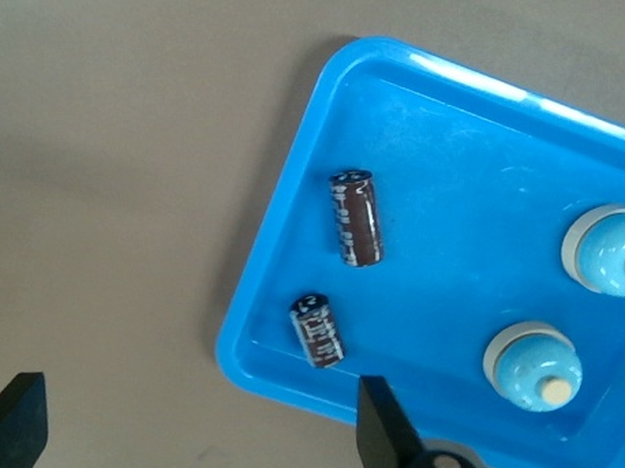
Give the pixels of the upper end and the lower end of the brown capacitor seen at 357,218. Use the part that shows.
350,170 and 364,266
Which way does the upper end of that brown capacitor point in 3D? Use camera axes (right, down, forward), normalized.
x=-0.15, y=-0.93, z=-0.34
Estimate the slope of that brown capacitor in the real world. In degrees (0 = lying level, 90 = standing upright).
0 deg
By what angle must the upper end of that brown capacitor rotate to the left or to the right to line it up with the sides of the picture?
turn it 8 deg right
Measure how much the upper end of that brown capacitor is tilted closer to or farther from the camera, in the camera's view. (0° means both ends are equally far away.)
19 deg closer
